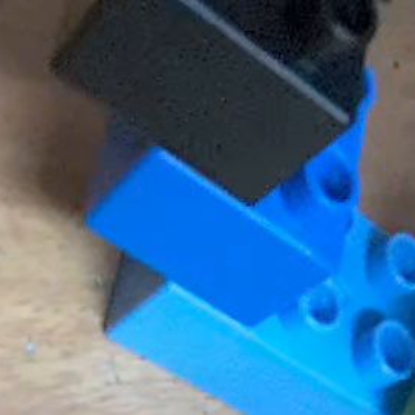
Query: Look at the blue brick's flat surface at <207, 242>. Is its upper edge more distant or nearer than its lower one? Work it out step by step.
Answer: Normal (right, down, forward): x=-0.17, y=0.73, z=-0.66
Result: Nearer
